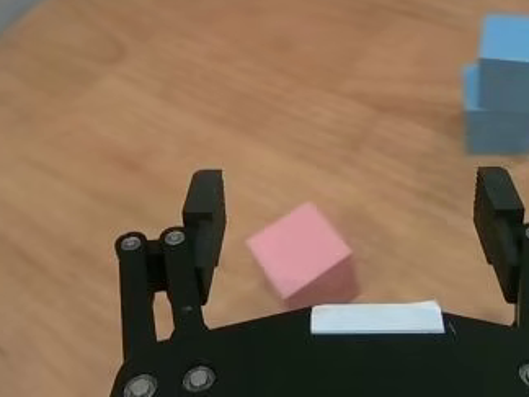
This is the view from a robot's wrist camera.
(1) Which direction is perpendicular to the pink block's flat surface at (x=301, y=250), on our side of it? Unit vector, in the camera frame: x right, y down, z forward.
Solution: (-0.20, -0.58, -0.79)
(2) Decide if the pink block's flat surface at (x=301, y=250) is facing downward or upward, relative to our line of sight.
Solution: Up
